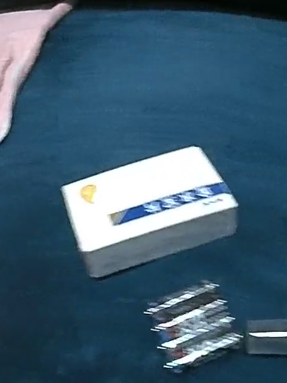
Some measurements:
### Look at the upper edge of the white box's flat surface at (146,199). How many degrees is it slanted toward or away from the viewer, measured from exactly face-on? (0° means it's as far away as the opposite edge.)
40° away from the viewer

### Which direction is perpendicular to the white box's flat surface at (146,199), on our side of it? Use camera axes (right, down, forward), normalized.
(-0.10, -0.66, -0.75)

